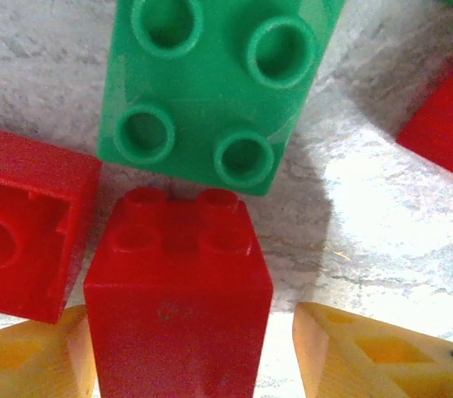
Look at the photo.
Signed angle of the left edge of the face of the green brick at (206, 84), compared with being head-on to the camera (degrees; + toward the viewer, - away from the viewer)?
2
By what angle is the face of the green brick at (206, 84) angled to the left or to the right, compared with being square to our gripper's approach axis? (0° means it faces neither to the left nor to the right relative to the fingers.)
1° right
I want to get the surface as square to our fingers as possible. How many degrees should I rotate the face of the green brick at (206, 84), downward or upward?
turn it 1° up
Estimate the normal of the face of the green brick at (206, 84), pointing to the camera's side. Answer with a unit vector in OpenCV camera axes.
(0.10, 0.45, -0.89)
